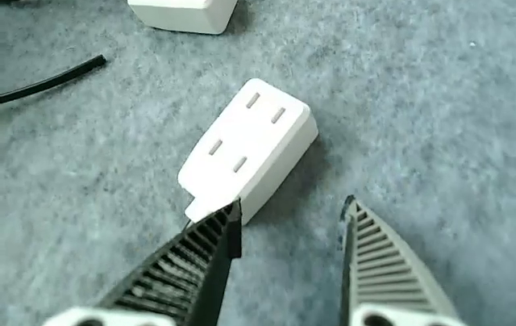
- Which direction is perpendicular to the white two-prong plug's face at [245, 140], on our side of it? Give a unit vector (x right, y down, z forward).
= x=-0.33, y=-0.36, z=-0.87
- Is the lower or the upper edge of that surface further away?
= upper
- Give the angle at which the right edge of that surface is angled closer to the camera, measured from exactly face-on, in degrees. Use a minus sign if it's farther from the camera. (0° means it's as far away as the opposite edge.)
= 23
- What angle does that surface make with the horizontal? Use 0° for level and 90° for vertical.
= 5 degrees
